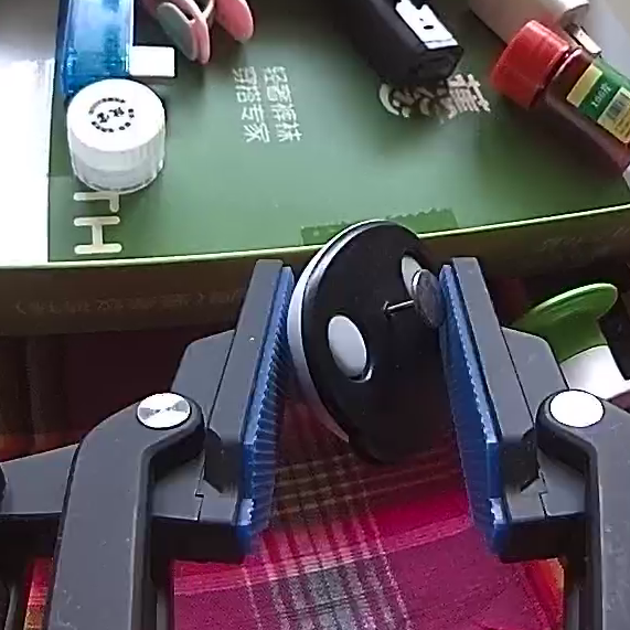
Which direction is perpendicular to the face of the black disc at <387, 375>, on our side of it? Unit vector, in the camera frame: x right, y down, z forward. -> x=0.36, y=0.02, z=-0.93
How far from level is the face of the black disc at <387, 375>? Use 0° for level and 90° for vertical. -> 27°
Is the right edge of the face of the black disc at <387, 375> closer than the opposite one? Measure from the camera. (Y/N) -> N
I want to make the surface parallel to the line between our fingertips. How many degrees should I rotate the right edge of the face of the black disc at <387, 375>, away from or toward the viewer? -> Turn it toward the viewer by 24°
